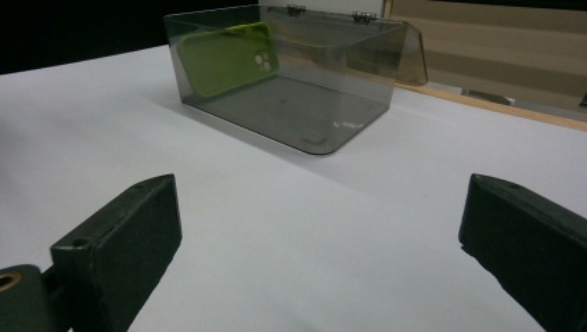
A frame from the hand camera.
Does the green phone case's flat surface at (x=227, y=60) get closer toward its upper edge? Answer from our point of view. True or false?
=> True
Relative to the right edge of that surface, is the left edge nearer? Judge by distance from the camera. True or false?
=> False
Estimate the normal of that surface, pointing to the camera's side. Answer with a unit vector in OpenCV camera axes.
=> (-0.62, 0.45, -0.65)
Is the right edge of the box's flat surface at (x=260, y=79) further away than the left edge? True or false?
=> False
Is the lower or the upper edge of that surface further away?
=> The lower edge
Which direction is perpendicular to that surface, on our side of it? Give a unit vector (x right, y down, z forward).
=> (-0.61, 0.45, -0.65)
